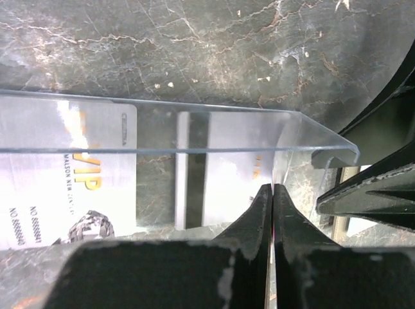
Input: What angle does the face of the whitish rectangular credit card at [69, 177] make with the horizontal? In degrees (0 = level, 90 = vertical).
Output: 4°
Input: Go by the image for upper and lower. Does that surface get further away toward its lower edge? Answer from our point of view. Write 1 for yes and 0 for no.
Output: 1
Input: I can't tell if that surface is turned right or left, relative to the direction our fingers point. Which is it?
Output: right
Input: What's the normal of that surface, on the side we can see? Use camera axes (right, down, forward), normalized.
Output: [0.21, 0.41, -0.89]
